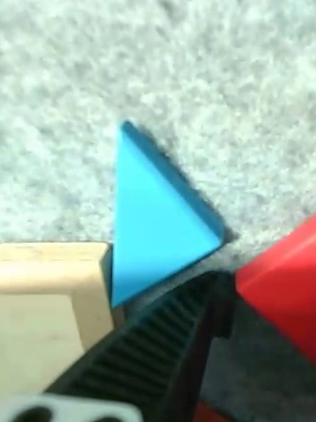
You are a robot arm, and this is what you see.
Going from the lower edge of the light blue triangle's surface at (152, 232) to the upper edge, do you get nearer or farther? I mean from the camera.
nearer
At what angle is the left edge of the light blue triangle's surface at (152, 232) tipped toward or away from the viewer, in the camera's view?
15 deg away from the viewer
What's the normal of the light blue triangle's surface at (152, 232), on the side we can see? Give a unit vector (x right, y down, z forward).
[-0.22, 0.46, -0.86]
